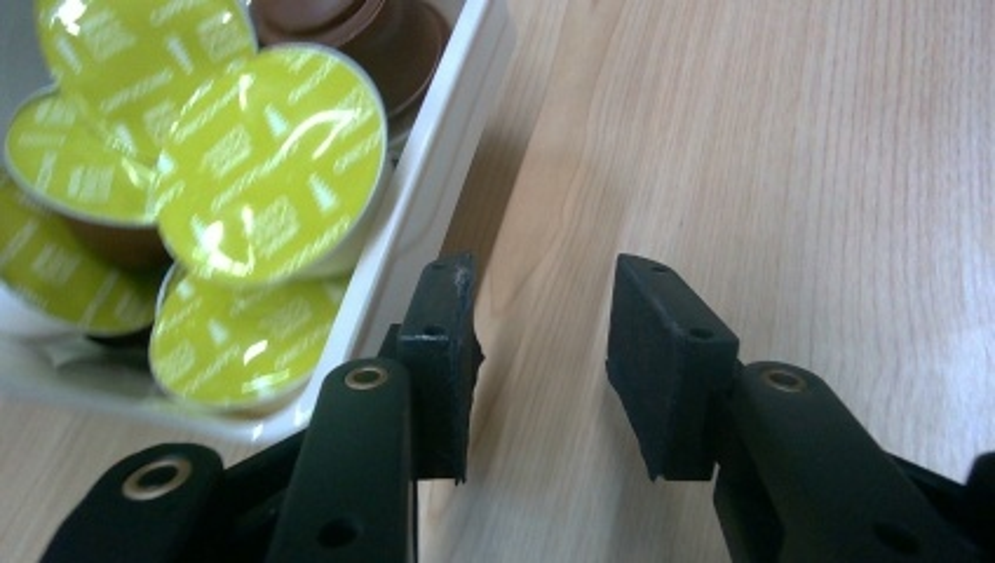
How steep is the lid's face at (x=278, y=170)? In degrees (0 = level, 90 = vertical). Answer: 22 deg
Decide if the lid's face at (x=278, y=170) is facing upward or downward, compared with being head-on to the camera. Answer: Up
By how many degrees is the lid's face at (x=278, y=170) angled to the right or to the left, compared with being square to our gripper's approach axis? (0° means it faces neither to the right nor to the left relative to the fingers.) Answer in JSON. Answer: {"direction": "left", "degrees": 14}
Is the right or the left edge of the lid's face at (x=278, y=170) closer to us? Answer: The right edge
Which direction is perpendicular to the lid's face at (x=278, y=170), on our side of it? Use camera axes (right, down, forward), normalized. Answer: x=-0.22, y=-0.17, z=-0.96
